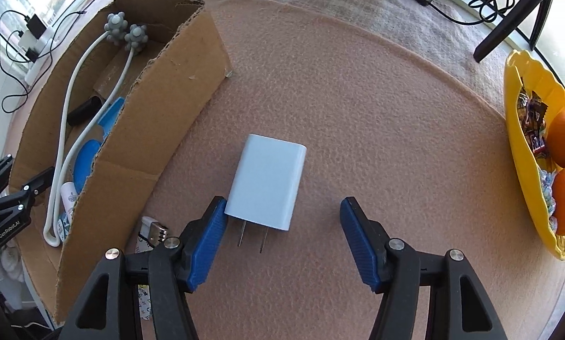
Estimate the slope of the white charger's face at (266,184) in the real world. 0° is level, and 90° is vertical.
2°.
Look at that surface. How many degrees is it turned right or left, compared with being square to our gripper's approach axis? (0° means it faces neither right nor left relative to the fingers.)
Left by 3°.
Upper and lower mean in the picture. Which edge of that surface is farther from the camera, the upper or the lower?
Upper.
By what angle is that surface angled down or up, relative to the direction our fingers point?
Up by 35°.
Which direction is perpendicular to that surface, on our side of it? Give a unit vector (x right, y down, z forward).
[-0.04, -0.24, -0.97]
